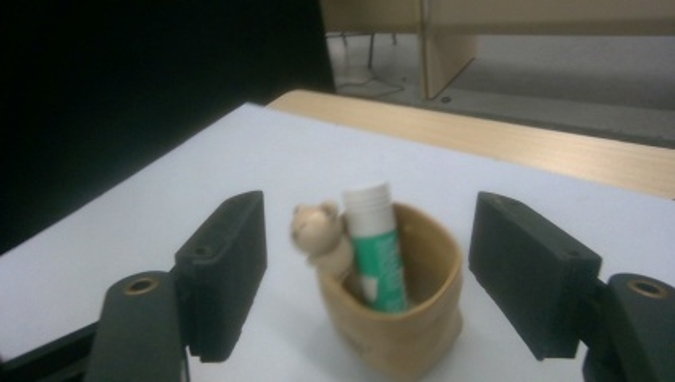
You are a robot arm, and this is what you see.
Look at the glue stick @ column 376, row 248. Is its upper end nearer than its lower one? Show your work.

Ends: upper column 363, row 186; lower column 390, row 313
Axis, lower to upper (right, down, forward): x=-0.22, y=-0.97, z=-0.09
Result: Yes.

